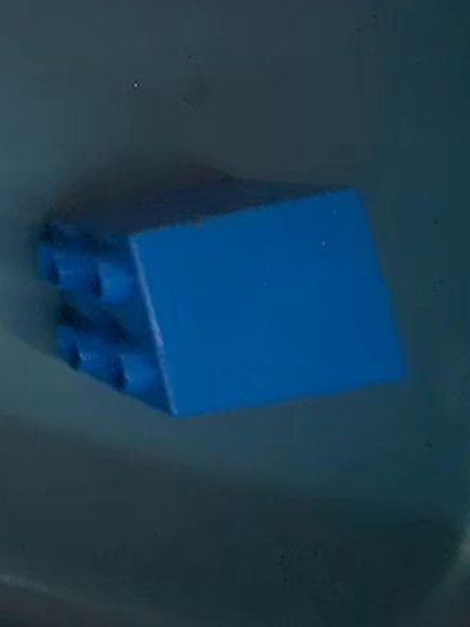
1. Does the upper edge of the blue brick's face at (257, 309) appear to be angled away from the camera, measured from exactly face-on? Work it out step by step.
Normal (right, down, forward): x=0.52, y=0.14, z=-0.84
Result: no
